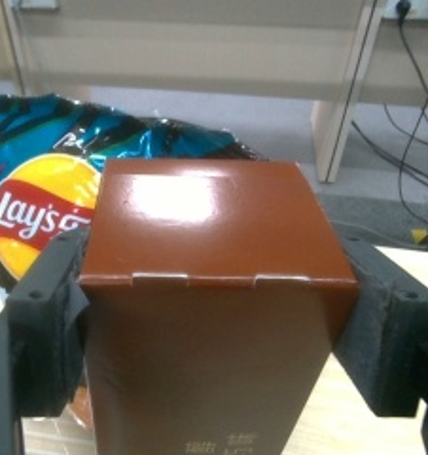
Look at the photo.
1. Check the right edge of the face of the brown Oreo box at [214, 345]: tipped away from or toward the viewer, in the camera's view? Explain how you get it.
Normal (right, down, forward): x=0.13, y=0.54, z=-0.83
Result: away
